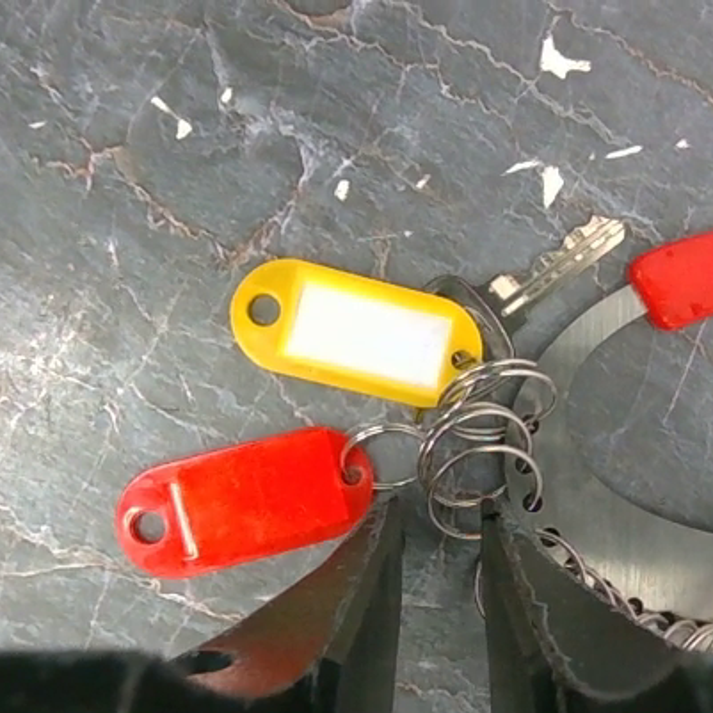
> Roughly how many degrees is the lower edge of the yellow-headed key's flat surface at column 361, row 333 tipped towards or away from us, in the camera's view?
5° towards us
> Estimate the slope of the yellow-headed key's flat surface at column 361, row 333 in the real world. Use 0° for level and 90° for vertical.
3°
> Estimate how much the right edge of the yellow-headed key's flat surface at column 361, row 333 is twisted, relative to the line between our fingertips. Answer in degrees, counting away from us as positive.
8
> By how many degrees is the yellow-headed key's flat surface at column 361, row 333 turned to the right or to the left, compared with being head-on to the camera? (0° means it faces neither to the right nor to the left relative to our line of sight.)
2° to the right
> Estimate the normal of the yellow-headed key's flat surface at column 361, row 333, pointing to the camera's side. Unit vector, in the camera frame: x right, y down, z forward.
x=0.02, y=-0.07, z=-1.00
